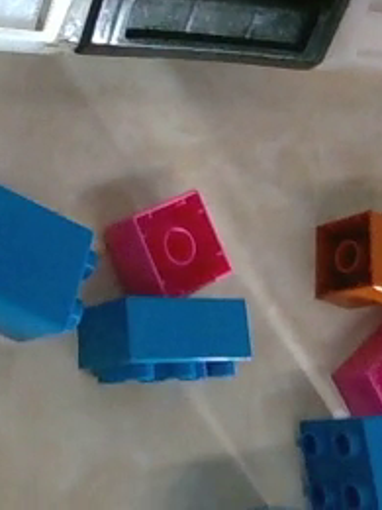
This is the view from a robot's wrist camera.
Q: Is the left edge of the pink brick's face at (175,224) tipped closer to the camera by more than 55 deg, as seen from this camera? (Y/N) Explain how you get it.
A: Normal (right, down, forward): [0.53, -0.20, -0.82]
Result: N
